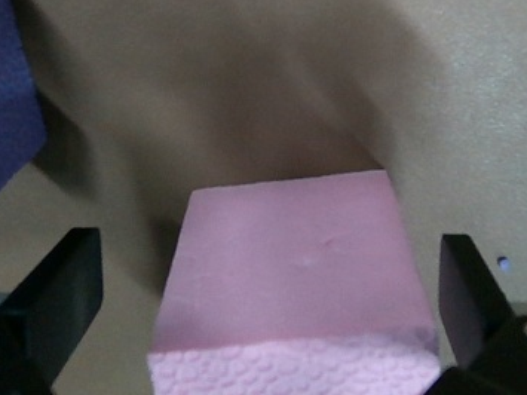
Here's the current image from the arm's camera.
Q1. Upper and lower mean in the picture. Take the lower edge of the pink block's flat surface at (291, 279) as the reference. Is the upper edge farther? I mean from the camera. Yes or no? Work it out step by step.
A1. Normal (right, down, forward): (-0.12, -0.85, -0.51)
Result: Yes.

